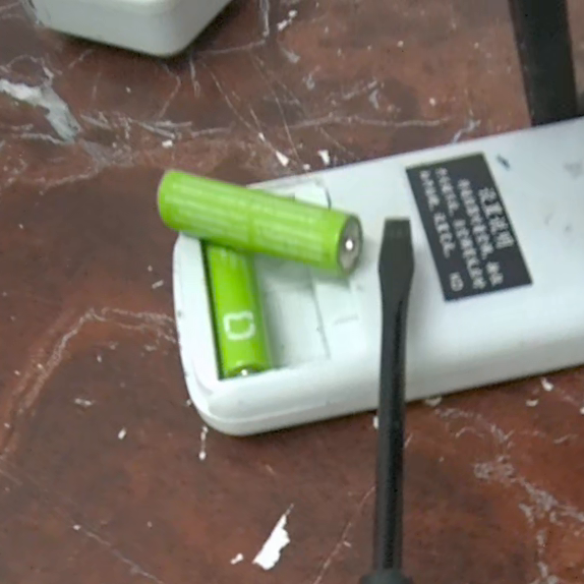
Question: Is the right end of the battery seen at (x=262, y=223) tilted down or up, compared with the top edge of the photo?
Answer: Down.

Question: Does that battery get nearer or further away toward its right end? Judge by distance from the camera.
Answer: Nearer.

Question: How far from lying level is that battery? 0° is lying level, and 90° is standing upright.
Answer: 2 deg.

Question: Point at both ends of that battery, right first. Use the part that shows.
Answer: (x=360, y=249) and (x=157, y=195)

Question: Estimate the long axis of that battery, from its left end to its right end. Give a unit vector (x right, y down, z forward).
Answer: [0.89, 0.20, -0.41]

